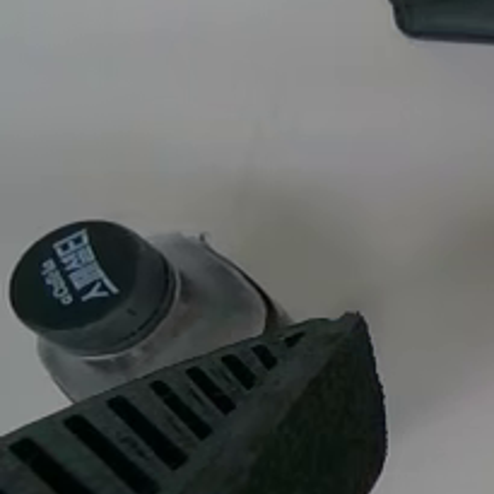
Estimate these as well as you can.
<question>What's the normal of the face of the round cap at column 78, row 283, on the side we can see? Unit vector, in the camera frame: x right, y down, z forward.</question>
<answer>[-0.36, -0.46, -0.81]</answer>
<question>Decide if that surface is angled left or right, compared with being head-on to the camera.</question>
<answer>left</answer>
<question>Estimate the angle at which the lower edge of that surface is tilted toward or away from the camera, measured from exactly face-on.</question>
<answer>29° toward</answer>
